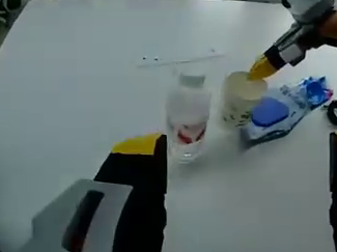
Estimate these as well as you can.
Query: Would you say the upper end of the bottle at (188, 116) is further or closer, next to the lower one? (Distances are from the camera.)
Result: Closer
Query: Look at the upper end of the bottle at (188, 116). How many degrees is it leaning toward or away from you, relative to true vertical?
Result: Away from me by 9 degrees
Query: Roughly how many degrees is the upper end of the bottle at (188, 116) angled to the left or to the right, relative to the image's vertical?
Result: To the right by 5 degrees
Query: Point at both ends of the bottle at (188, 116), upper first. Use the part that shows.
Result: (193, 71) and (185, 161)
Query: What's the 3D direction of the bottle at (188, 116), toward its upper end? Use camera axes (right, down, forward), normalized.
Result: (0.04, -0.77, -0.64)
